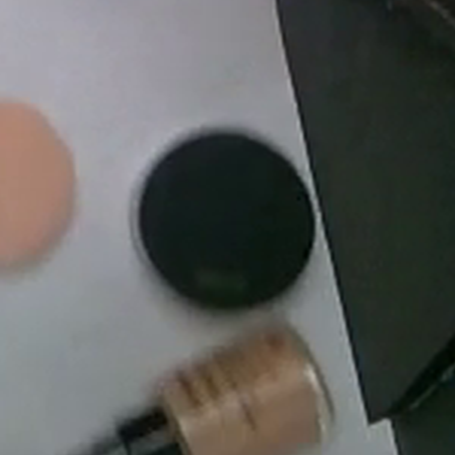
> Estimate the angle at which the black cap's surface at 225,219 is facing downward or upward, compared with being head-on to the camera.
upward by 3°
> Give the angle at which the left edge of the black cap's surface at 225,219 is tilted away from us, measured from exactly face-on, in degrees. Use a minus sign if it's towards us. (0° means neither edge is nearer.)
-12
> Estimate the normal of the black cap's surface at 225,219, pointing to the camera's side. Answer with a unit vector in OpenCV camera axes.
(0.21, -0.05, -0.98)
